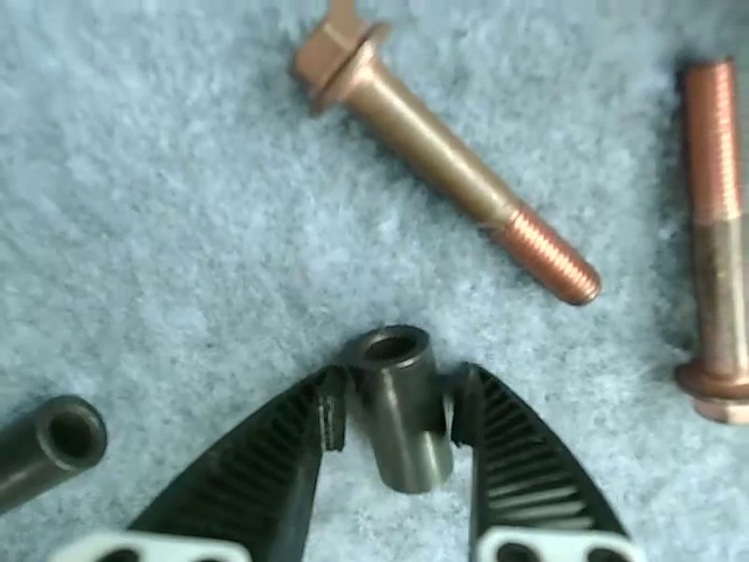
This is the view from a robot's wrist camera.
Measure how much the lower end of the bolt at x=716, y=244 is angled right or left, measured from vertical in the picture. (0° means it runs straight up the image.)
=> 0°.
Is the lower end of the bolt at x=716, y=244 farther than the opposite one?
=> Yes.
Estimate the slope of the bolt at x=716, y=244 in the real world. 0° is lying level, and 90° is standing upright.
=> 5°.
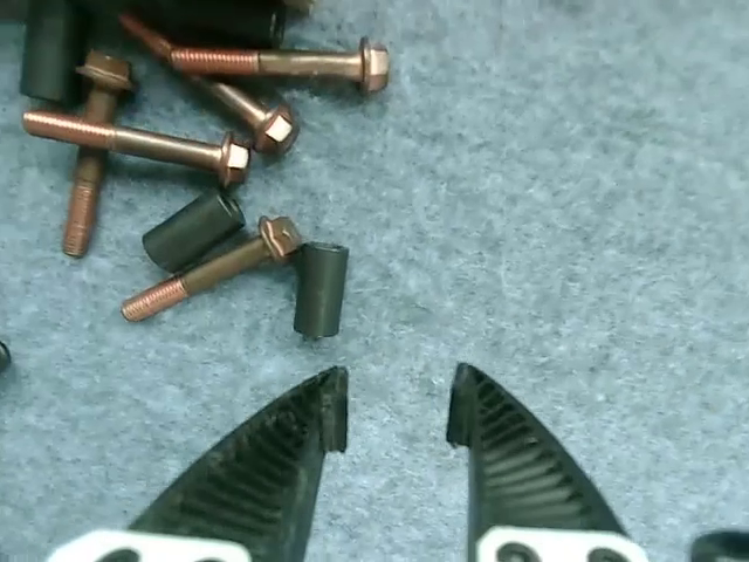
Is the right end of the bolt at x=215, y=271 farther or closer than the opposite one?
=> Closer.
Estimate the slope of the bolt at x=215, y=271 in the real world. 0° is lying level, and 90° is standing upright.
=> 6°.
